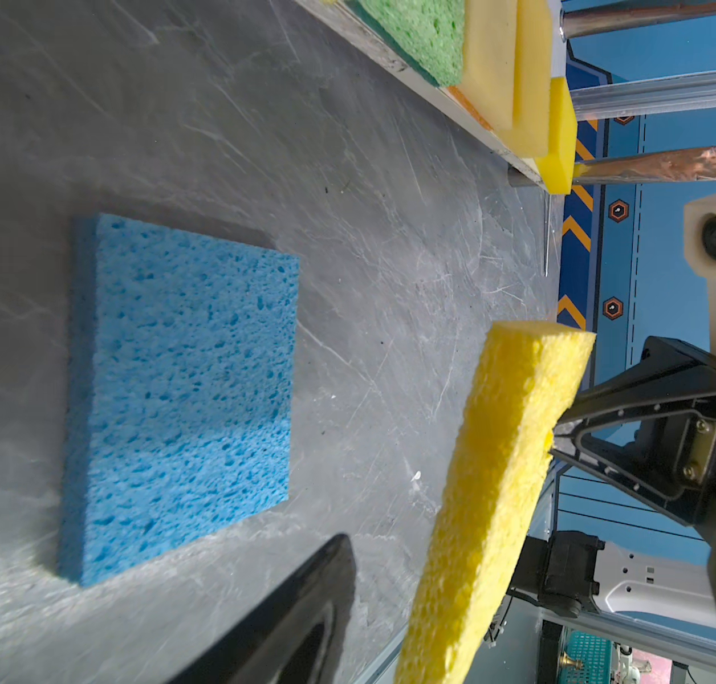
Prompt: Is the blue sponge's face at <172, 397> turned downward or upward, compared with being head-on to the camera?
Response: downward

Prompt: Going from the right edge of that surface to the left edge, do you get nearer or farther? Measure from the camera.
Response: nearer

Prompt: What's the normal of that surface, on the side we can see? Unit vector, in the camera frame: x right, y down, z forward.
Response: x=0.73, y=0.07, z=-0.68

